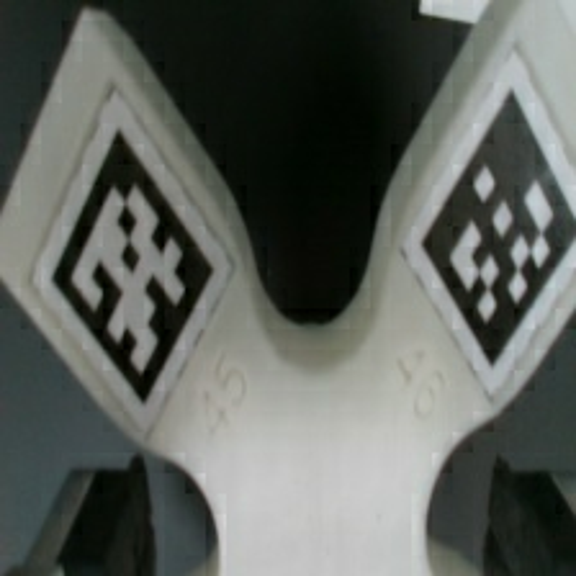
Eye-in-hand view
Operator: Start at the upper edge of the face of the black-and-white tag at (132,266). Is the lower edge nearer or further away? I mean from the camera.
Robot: further away
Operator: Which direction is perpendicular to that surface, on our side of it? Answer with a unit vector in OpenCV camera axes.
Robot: [0.00, 0.27, -0.96]
